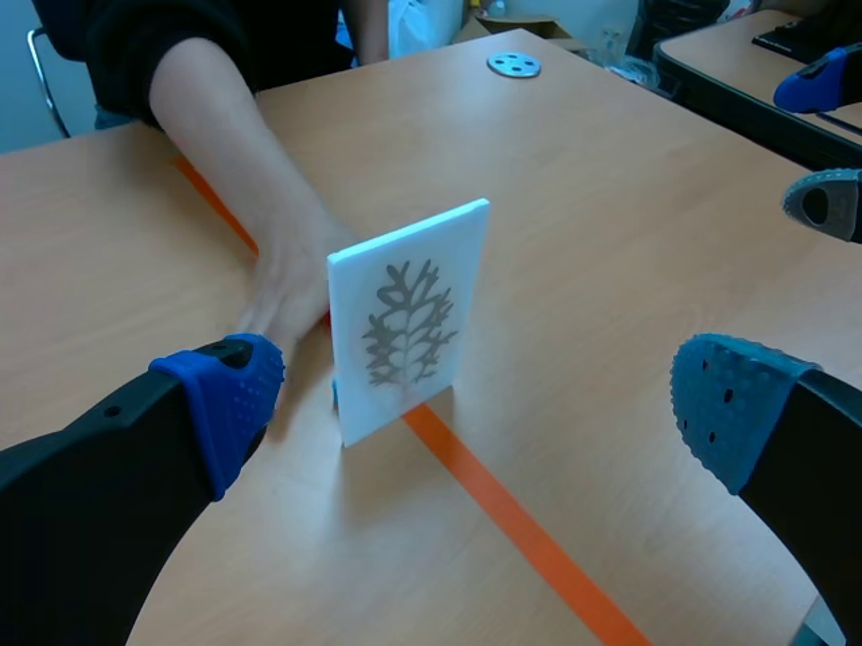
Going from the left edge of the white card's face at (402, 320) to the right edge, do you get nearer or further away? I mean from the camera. Further away
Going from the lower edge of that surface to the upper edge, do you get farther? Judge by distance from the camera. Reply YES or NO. NO
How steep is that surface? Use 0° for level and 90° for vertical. 88°
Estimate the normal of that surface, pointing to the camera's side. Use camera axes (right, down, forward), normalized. x=0.60, y=0.61, z=-0.51
